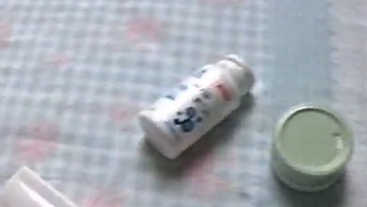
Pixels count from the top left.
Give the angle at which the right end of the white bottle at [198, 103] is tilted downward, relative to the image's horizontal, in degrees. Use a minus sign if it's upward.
-38
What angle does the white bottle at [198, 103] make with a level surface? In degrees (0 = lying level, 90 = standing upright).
3°
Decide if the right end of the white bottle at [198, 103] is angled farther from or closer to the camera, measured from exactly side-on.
farther
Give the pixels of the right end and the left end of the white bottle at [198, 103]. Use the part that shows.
[247, 65] and [149, 142]
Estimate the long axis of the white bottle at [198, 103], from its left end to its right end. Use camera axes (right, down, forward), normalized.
(0.73, -0.57, 0.37)
